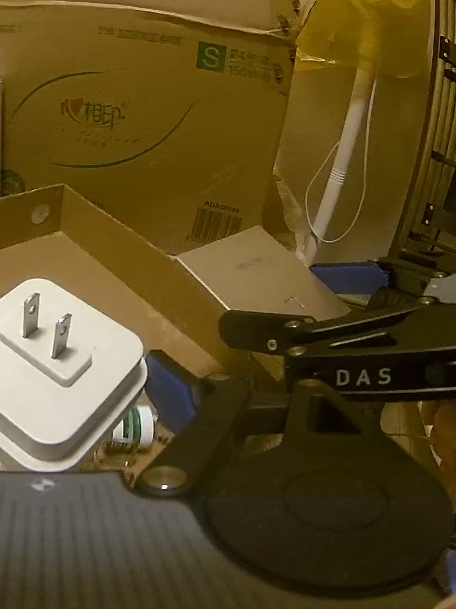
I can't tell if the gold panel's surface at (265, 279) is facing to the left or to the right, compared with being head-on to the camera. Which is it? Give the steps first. Normal (right, down, forward): (0.43, -0.65, -0.63)
Result: To the right
